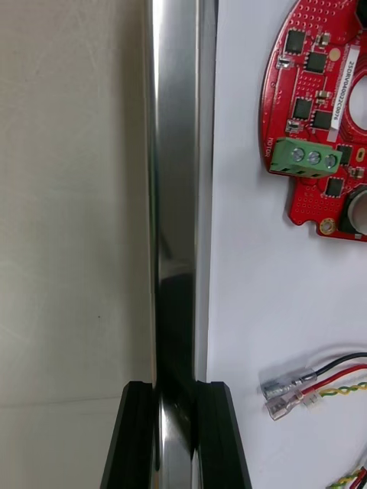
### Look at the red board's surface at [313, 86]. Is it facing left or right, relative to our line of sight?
right

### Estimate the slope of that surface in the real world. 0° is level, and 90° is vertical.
1°

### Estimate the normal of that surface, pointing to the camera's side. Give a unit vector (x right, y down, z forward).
x=0.13, y=0.28, z=-0.95

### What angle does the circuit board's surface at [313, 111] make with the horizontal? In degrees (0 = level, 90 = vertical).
2°

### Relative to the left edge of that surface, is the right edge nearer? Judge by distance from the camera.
no

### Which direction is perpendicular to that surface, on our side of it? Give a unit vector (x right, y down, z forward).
x=0.12, y=0.28, z=-0.95

